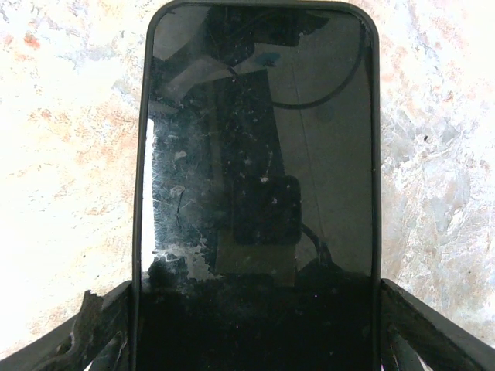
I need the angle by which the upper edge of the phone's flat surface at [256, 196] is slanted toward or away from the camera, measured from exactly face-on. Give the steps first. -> Normal (right, down, forward): [0.04, -0.06, -1.00]
Result: 1 degree away from the camera
